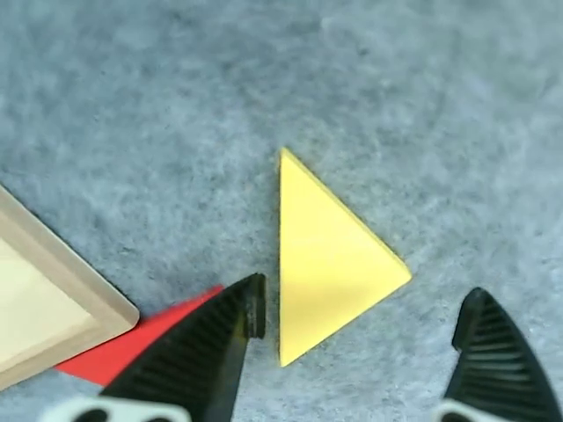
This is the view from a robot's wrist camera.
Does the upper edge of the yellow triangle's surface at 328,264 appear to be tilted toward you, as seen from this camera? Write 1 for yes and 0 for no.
1

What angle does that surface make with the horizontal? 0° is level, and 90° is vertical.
2°

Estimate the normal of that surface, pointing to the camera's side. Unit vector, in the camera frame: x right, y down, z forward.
(-0.07, 0.49, -0.87)

